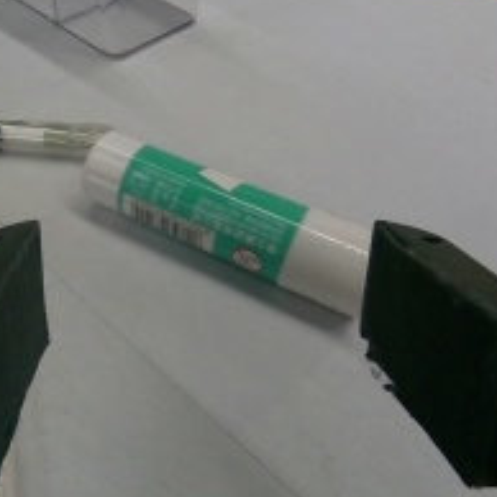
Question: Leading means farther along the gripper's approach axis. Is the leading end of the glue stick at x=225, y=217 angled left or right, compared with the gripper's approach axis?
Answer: Left

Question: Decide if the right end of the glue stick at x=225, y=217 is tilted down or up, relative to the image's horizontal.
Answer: Down

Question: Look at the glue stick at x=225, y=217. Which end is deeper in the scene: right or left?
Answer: The left end

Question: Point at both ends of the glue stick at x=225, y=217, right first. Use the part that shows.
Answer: x=371, y=280 and x=87, y=158

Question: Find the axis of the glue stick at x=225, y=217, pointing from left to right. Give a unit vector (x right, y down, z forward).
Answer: [0.91, 0.40, -0.13]

